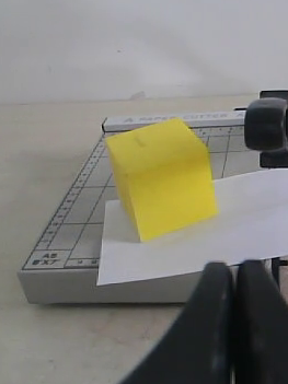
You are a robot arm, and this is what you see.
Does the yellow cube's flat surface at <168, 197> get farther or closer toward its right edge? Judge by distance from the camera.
farther

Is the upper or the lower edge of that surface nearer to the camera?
upper

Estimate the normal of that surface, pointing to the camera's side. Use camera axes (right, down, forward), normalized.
[0.28, 0.51, -0.81]

